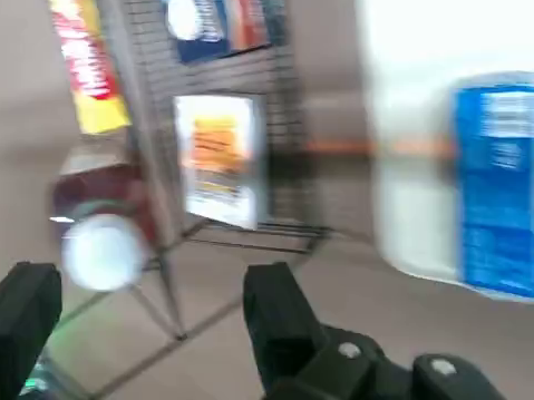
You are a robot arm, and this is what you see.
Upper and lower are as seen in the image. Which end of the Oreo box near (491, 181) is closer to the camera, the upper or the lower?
upper
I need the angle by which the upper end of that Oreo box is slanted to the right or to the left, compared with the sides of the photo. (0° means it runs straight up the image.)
3° left
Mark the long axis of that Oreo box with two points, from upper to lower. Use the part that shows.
(486, 75) and (496, 293)
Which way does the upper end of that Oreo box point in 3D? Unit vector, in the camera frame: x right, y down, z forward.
x=-0.11, y=-0.94, z=-0.31
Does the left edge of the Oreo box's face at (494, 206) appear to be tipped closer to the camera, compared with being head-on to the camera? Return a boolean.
false
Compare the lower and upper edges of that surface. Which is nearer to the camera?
upper
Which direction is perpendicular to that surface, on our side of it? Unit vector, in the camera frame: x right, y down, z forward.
x=-0.61, y=0.33, z=-0.72
